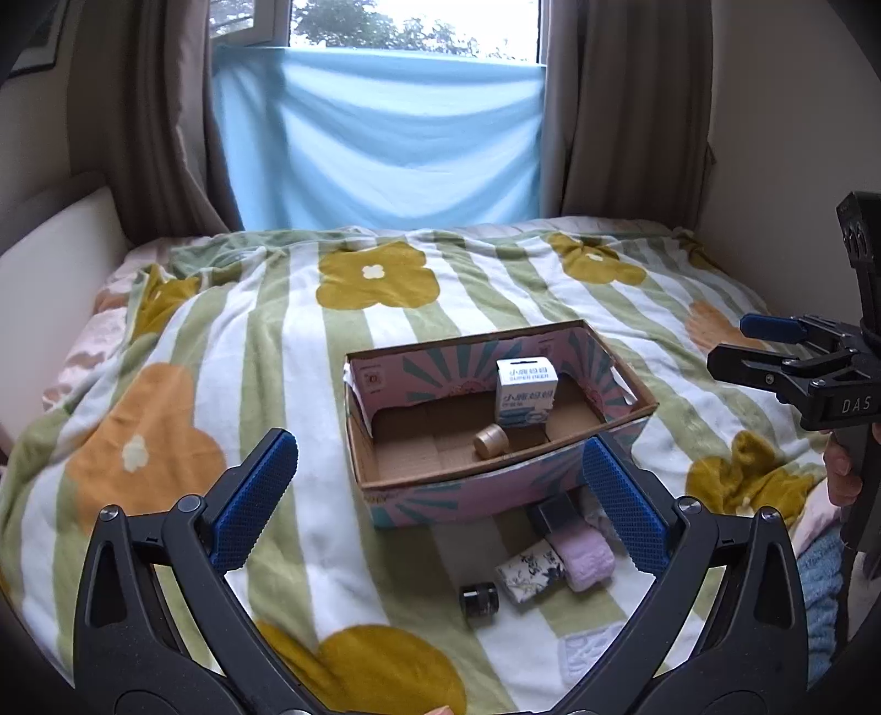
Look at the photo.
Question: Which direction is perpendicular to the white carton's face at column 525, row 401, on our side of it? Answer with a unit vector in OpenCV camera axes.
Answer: x=0.03, y=0.67, z=-0.75

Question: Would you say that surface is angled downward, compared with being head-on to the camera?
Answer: Yes.

